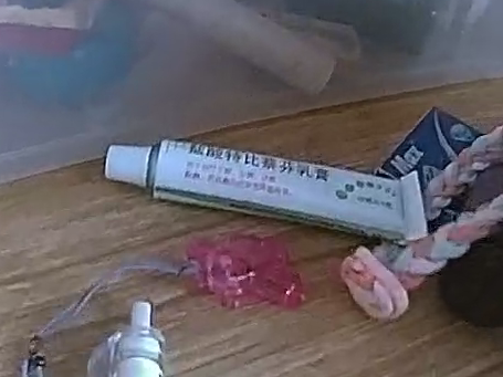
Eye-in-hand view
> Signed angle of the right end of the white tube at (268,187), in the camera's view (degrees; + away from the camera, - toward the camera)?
6
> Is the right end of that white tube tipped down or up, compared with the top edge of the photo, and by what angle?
10 degrees down.
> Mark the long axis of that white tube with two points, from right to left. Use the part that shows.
(428,219) and (105,160)
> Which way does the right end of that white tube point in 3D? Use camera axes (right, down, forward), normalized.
(0.98, 0.17, 0.07)
